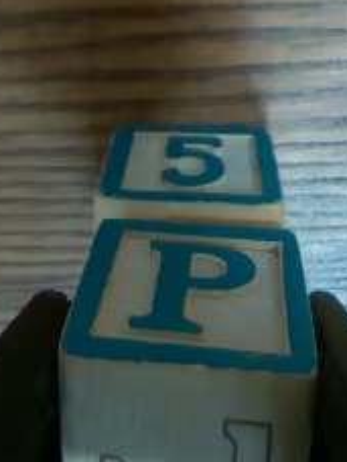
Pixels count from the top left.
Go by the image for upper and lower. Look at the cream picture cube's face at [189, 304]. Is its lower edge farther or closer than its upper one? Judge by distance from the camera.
closer

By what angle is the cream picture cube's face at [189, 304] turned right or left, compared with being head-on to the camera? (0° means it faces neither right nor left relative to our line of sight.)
4° right

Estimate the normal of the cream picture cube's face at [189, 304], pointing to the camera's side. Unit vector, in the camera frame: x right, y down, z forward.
x=0.03, y=-0.82, z=-0.57

